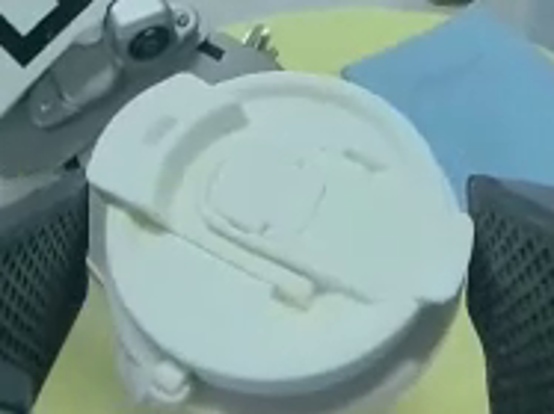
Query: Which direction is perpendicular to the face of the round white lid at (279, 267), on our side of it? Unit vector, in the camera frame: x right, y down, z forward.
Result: (-0.06, -0.34, -0.94)
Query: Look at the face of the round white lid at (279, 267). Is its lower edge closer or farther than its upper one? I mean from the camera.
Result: Closer
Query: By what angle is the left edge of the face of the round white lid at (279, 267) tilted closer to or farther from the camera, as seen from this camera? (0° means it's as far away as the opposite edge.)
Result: Farther from the camera by 3°
